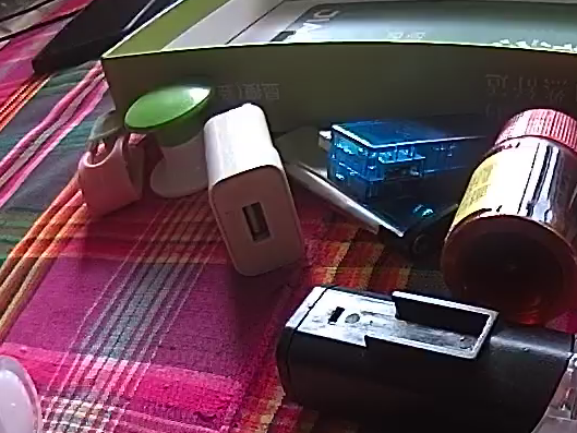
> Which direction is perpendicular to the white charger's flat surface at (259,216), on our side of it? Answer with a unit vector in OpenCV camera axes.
[0.17, 0.54, -0.82]
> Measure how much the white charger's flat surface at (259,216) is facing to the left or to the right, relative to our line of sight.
right by 10°
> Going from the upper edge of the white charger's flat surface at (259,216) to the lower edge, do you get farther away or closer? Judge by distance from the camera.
farther away
